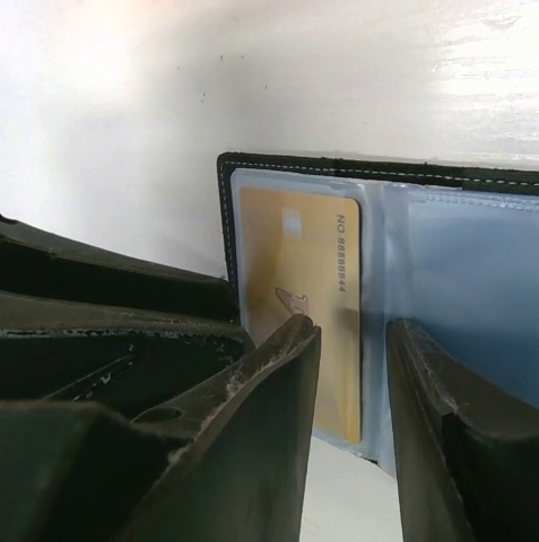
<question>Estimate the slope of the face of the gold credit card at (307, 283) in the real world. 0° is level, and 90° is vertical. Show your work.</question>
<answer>Normal (right, down, forward): (-0.73, 0.22, -0.64)
Up: (-0.74, 0.23, -0.64)
Result: 1 degree</answer>
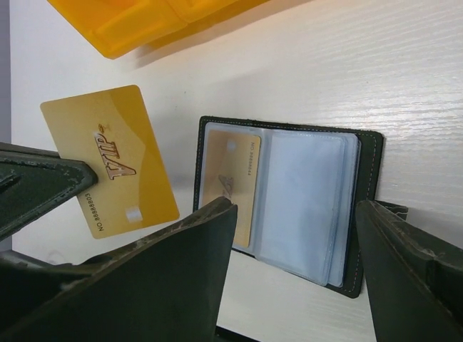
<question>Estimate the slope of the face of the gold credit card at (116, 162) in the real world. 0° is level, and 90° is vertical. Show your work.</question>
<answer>Normal (right, down, forward): (-0.05, 0.20, -0.98)
Up: (-0.70, 0.01, -0.71)
Result: 43 degrees</answer>
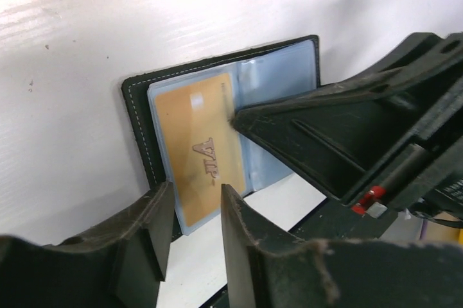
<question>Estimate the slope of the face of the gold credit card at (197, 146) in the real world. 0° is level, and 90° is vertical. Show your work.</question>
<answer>Normal (right, down, forward): (0.62, 0.25, -0.74)
Up: (0.63, 0.25, -0.74)
Result: 1 degree</answer>
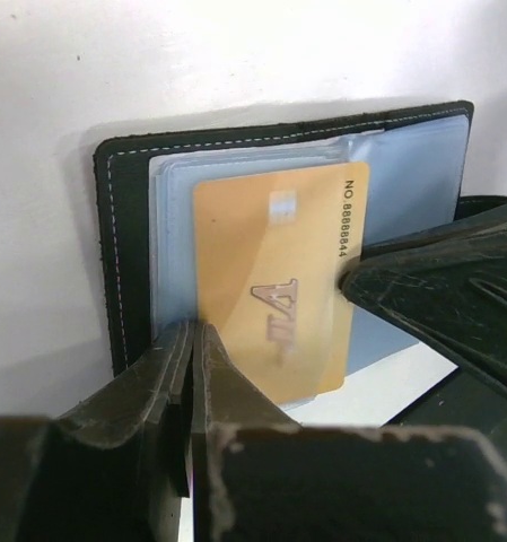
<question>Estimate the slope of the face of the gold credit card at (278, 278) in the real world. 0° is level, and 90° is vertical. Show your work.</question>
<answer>Normal (right, down, forward): (0.47, 0.35, -0.81)
Up: (0.60, 0.29, -0.75)
Result: 9 degrees</answer>
